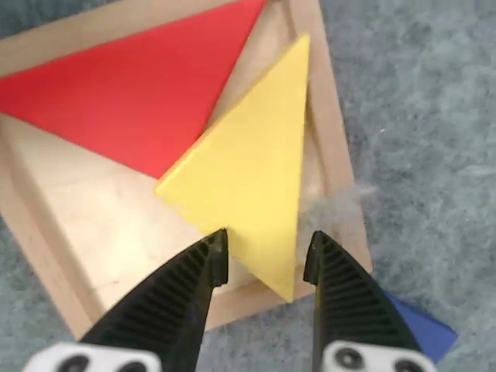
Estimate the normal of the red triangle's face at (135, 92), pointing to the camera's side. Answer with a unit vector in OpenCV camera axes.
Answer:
x=0.11, y=0.29, z=-0.95
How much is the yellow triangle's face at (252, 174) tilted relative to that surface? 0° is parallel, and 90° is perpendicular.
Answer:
3°.
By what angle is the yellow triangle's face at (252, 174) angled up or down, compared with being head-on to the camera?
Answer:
17° down.
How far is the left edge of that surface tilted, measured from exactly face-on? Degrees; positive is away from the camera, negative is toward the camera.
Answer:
-10
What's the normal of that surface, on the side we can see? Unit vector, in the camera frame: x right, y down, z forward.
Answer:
x=0.15, y=0.31, z=-0.94
